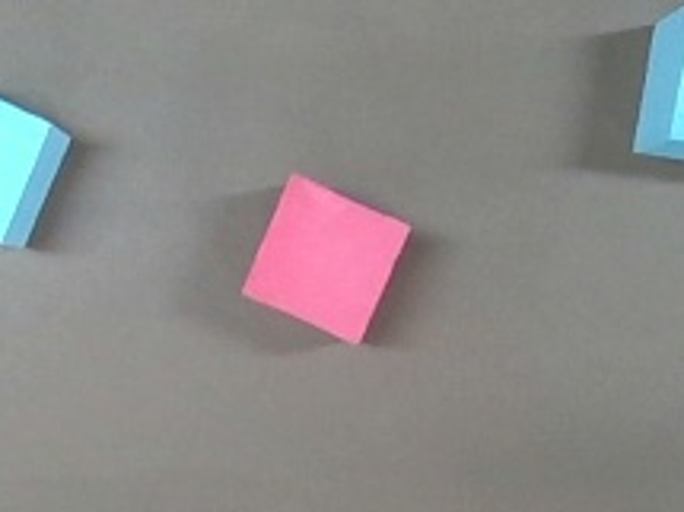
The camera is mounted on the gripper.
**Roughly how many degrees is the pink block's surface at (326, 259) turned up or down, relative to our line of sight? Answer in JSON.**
{"direction": "up", "degrees": 2}

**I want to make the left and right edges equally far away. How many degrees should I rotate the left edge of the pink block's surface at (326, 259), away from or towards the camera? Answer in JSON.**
{"turn": "away", "degrees": 3}

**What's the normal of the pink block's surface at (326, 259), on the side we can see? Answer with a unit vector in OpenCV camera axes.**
[0.06, -0.04, -1.00]

